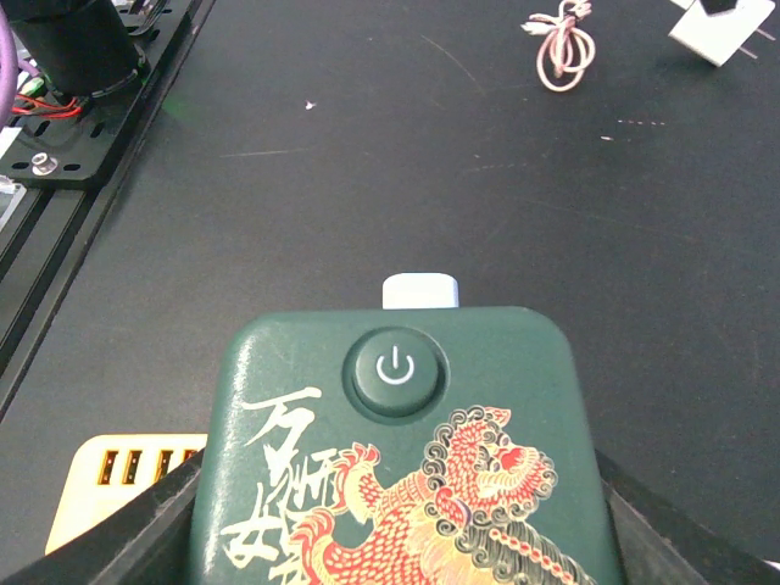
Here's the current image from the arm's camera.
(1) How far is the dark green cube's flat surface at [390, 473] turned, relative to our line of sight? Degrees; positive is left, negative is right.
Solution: -1
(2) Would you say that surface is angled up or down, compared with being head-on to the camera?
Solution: Up.
